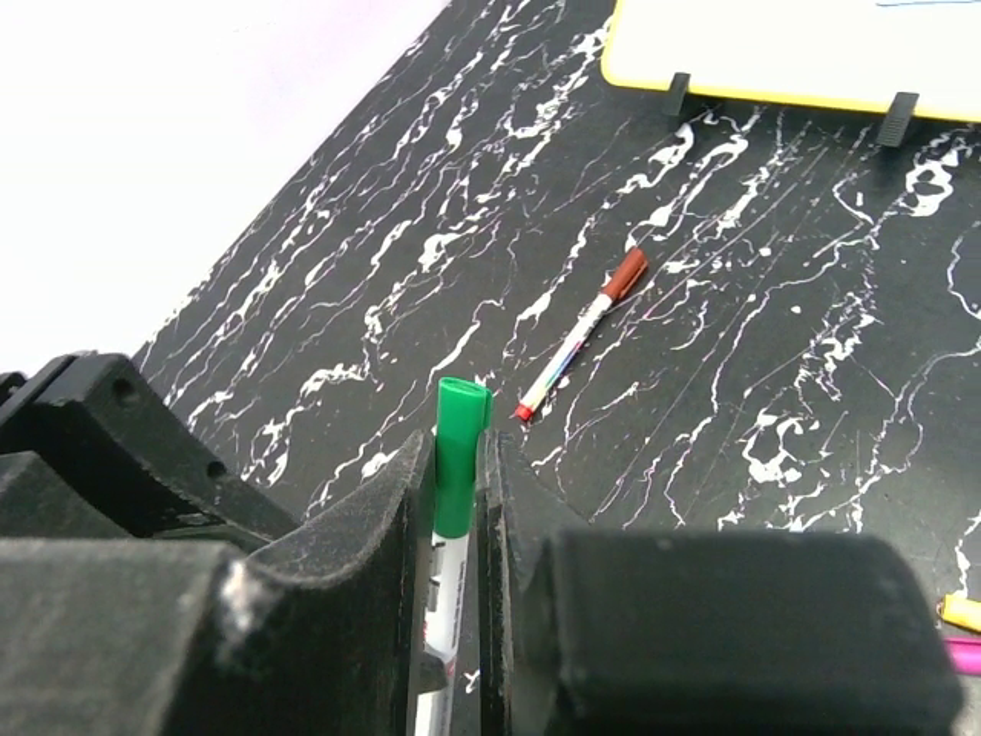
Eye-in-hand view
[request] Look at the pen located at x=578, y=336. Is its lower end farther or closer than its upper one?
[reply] Closer
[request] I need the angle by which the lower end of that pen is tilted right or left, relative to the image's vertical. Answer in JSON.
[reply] {"direction": "left", "degrees": 37}
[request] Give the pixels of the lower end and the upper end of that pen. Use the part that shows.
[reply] x=517, y=417 and x=642, y=251
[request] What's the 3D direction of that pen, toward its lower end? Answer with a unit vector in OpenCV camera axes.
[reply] x=-0.60, y=0.78, z=-0.17
